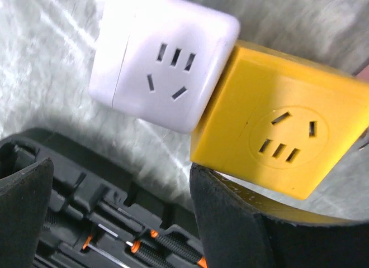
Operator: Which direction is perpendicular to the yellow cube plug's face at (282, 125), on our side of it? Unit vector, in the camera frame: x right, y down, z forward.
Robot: [-0.06, 0.43, -0.90]
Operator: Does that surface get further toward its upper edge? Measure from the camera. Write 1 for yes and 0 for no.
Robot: 0
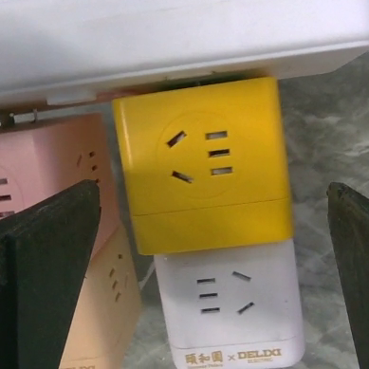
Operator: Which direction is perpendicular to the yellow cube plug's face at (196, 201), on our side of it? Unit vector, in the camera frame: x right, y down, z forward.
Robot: [-0.16, 0.21, -0.97]
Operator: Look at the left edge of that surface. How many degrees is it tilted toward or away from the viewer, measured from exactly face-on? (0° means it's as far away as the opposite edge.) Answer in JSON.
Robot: {"direction": "away", "degrees": 8}
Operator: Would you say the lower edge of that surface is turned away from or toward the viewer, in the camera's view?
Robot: Away.
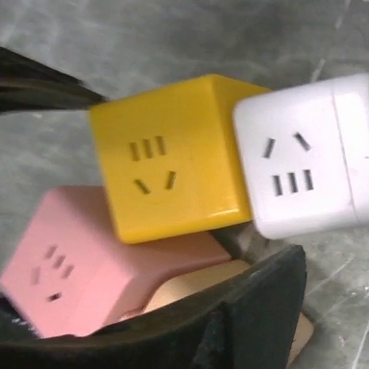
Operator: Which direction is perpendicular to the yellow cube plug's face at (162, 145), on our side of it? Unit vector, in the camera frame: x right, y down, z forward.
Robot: [-0.62, 0.06, -0.78]
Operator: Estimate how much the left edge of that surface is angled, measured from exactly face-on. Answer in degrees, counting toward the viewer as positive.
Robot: -41
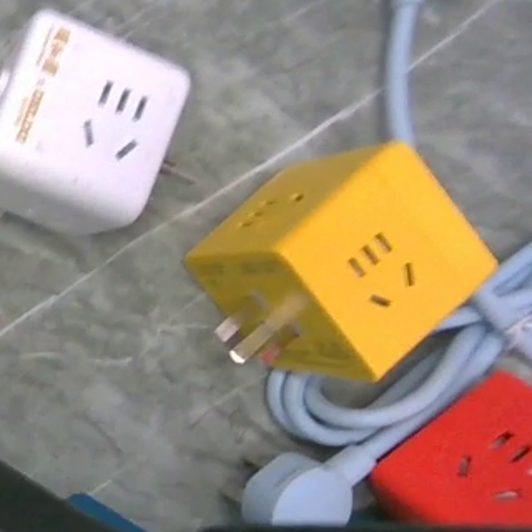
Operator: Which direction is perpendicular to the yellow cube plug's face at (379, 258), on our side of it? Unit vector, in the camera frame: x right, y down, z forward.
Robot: [0.57, -0.04, -0.82]
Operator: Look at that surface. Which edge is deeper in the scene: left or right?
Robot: The right edge.
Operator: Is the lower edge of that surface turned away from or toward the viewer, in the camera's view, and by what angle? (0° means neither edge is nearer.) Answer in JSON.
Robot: {"direction": "toward", "degrees": 3}
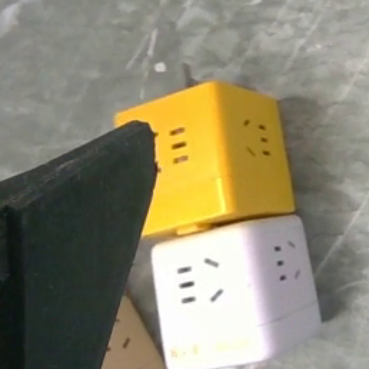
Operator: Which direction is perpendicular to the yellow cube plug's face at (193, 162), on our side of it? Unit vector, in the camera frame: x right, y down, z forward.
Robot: [-0.60, -0.04, -0.80]
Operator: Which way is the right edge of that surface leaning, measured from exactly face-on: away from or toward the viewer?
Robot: Toward.
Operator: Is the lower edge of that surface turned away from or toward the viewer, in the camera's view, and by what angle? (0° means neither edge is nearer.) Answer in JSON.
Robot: {"direction": "toward", "degrees": 5}
